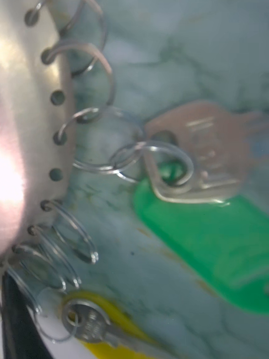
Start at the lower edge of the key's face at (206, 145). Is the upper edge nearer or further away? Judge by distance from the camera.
nearer

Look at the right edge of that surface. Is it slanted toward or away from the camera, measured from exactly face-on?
away

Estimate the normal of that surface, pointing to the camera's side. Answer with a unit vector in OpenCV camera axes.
x=0.16, y=0.30, z=-0.94

